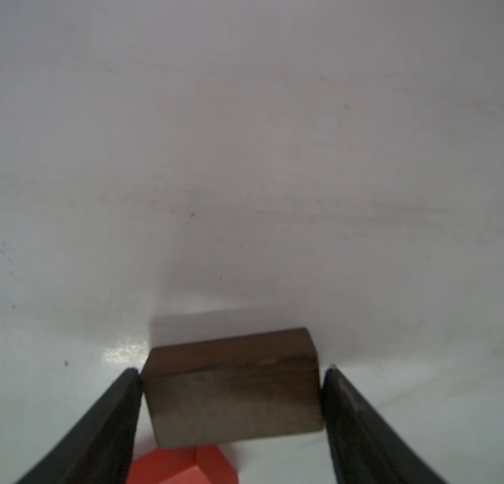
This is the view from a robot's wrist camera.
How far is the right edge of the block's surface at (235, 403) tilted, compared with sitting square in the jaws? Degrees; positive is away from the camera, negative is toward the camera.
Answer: -3
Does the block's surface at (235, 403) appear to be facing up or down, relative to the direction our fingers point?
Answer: Up
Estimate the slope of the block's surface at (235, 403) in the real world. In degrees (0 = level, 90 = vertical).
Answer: 1 deg
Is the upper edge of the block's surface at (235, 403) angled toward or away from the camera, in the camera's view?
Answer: Toward
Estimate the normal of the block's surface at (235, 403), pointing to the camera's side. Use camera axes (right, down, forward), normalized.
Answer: [0.03, 0.27, -0.96]
